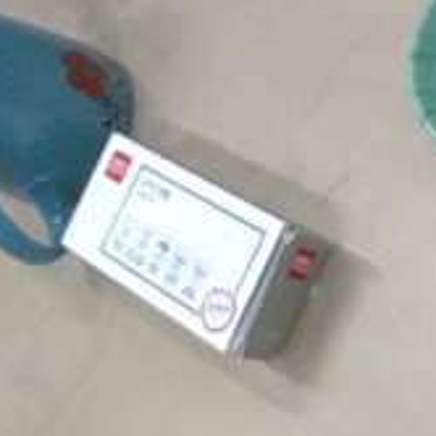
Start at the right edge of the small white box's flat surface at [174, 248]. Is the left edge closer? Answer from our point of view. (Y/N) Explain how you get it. Normal (right, down, forward): (-0.63, -0.24, -0.74)
Result: N
